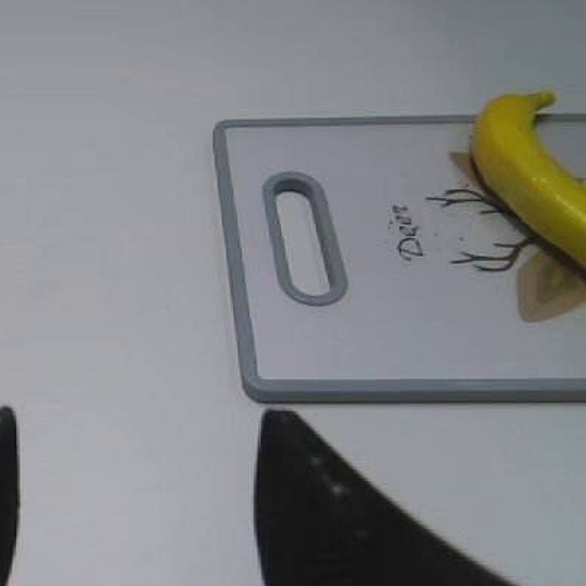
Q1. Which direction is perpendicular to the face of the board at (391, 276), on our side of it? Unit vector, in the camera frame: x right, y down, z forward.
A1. x=0.16, y=-0.62, z=-0.77

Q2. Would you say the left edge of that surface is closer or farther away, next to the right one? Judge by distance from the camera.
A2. closer

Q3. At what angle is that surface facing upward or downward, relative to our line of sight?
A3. up by 41°

